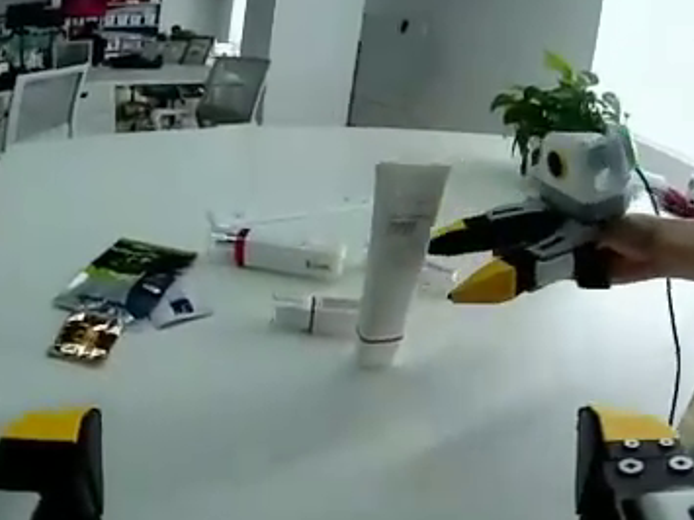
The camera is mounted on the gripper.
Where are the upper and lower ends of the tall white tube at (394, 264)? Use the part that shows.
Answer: (414, 159) and (372, 368)
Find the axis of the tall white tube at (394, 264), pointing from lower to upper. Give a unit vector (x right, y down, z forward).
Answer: [0.13, -0.87, -0.47]
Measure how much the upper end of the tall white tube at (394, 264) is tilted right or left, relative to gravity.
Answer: 1° left
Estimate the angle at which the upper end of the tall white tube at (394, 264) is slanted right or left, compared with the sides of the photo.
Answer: 12° right
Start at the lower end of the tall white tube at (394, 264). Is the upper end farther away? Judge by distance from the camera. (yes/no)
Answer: No
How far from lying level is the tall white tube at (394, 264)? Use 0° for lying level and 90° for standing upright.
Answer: 88°
